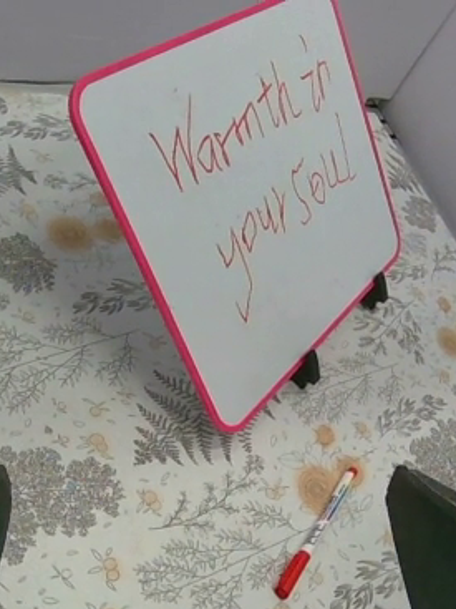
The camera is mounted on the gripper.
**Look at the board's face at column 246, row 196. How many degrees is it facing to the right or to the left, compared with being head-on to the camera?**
50° to the right.

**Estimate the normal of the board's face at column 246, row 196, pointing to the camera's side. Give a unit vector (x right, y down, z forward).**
(0.74, -0.07, -0.67)

